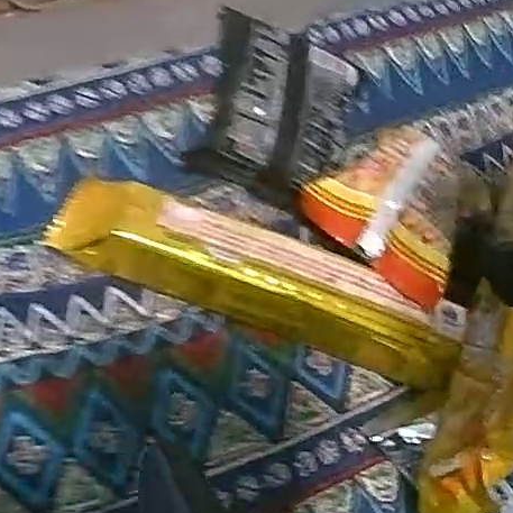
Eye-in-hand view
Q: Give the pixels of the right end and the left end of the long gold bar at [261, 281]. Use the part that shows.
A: [459, 368] and [56, 199]
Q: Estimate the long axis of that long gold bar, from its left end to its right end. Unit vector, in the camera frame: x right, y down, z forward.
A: (0.92, 0.37, 0.12)
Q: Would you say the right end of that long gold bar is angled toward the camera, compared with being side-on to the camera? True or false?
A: false
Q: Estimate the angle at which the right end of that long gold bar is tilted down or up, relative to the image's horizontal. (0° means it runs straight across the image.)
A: down by 23°
